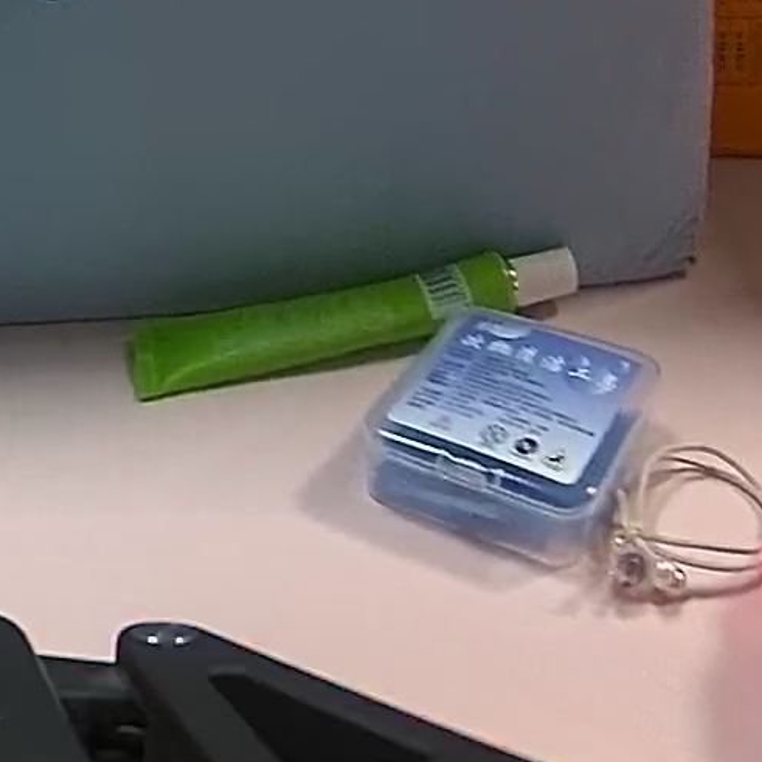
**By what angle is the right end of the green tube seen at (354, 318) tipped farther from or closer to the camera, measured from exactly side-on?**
8 degrees farther from the camera

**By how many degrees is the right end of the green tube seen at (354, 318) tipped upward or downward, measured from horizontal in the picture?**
15 degrees upward

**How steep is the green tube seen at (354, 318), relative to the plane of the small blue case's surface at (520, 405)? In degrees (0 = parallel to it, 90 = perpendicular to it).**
5 degrees

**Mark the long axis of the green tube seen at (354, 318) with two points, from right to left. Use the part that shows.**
(572, 257) and (130, 374)

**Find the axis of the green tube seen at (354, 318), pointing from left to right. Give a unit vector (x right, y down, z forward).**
x=0.96, y=-0.23, z=0.15

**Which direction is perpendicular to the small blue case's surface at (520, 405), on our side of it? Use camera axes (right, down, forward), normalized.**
x=-0.02, y=-0.80, z=-0.60

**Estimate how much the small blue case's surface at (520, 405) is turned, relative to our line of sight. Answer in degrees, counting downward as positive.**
-52

